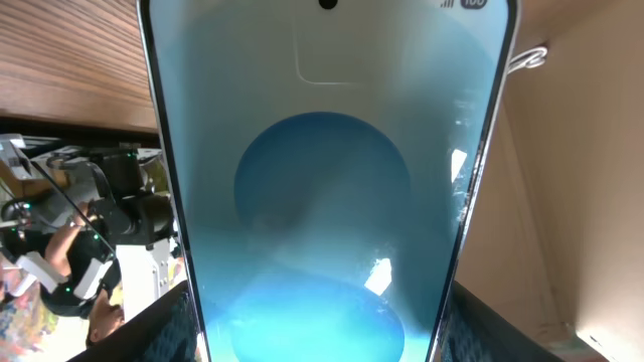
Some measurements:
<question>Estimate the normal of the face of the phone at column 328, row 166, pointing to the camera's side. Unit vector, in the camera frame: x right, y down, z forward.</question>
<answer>(0.00, 0.41, -0.91)</answer>
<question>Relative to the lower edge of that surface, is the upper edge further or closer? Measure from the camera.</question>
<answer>Closer.</answer>
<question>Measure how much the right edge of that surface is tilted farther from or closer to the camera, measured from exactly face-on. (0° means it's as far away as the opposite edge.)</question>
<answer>1 degree farther.</answer>
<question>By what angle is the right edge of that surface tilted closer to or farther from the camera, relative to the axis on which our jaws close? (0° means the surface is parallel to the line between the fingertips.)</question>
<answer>0 degrees.</answer>
